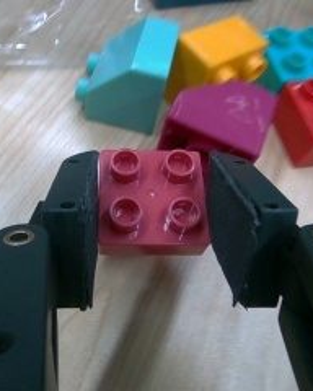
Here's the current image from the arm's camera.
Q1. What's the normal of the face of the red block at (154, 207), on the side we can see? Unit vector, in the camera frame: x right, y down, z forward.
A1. (0.05, -0.43, -0.90)

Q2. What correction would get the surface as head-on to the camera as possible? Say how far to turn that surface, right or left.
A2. Turn it 3° left.

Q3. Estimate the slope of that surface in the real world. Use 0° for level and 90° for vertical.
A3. 8°.

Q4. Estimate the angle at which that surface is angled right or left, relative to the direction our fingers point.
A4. 1° left.

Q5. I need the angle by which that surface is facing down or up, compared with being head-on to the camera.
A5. 24° up.

